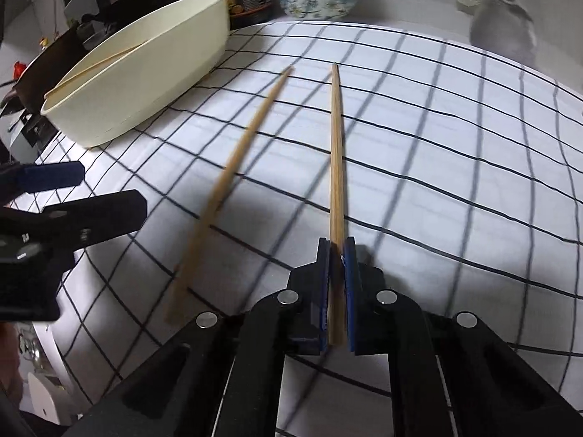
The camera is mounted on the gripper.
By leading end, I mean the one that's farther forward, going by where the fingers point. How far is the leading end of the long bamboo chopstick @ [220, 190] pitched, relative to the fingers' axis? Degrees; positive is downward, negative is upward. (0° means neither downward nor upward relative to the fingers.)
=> -41
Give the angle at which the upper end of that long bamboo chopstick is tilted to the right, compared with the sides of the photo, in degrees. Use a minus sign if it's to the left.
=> 26
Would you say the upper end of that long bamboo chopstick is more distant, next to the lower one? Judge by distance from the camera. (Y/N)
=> Y
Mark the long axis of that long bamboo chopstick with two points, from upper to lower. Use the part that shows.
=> [291, 66] and [169, 322]
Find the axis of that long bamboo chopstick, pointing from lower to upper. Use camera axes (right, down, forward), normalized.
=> [0.27, -0.87, 0.42]
